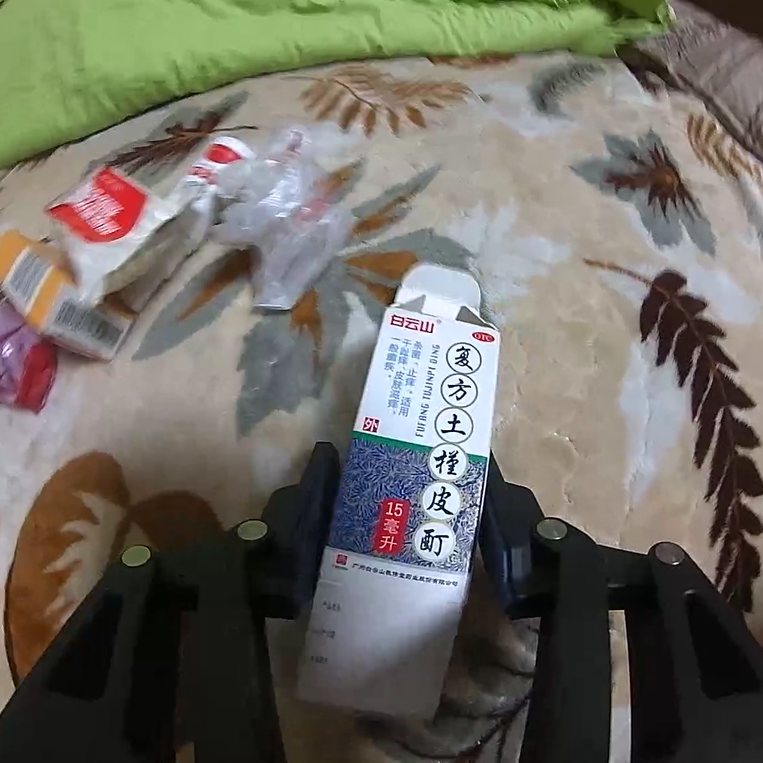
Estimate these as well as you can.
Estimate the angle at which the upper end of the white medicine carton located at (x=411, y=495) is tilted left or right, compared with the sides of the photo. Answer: 12° right
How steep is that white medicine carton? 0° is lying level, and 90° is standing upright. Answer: 1°
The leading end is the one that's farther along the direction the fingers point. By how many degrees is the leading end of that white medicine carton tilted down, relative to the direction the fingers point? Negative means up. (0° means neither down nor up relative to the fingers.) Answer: -43
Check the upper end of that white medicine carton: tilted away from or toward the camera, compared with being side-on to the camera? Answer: away from the camera
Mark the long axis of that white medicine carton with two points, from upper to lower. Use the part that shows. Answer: (x=453, y=269) and (x=362, y=714)
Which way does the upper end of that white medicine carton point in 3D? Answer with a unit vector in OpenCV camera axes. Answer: (0.22, -0.87, 0.45)
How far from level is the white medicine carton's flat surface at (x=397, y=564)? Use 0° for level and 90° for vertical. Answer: 4°
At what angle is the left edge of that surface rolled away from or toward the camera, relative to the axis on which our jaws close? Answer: 4° toward the camera
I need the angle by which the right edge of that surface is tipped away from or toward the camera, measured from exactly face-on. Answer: 4° away from the camera
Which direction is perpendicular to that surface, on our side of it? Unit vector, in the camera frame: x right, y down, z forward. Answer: (0.04, -0.42, -0.91)
